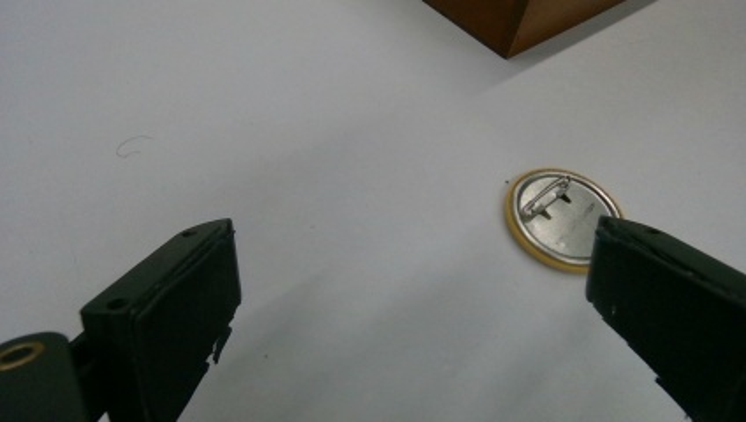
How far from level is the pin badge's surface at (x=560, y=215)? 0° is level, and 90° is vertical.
2 degrees.
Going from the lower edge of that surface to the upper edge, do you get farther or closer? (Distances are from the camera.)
Farther.
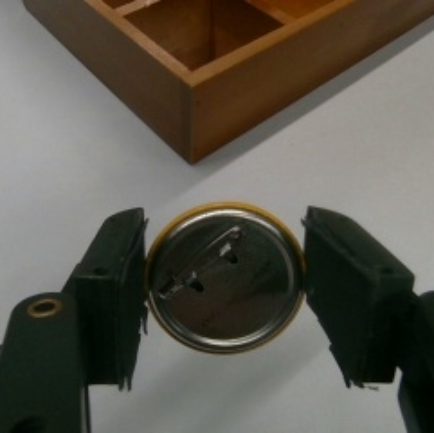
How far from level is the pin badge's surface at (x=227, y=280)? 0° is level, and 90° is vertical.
36 degrees.
